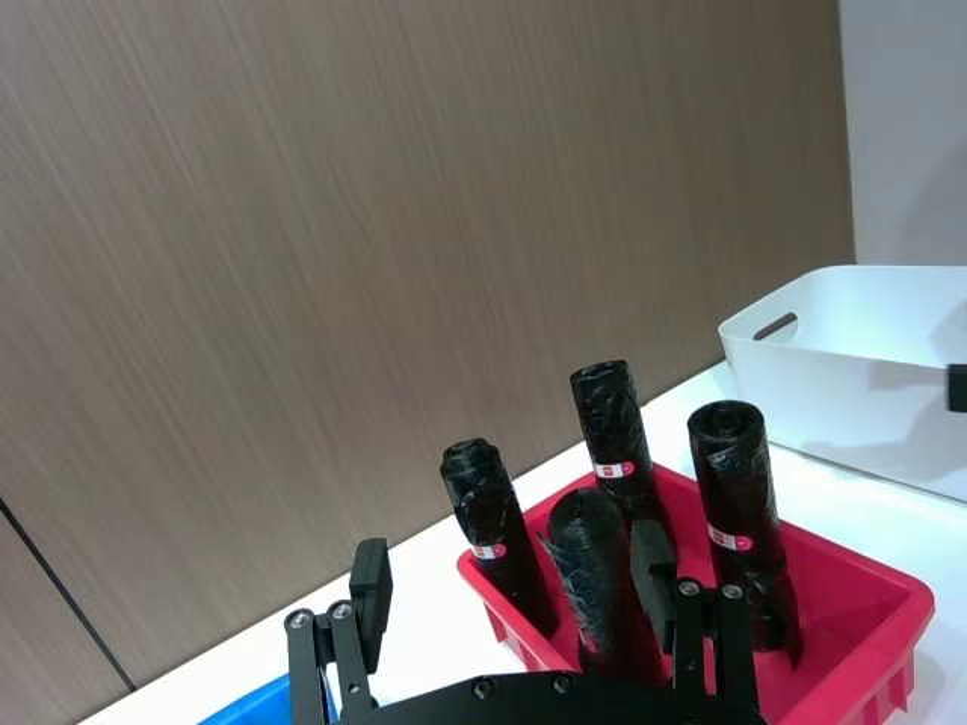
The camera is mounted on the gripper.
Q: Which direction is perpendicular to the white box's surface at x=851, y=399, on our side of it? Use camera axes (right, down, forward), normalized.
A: [-0.79, 0.50, -0.35]
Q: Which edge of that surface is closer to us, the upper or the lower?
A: the upper edge
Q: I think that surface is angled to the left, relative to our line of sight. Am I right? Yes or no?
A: yes
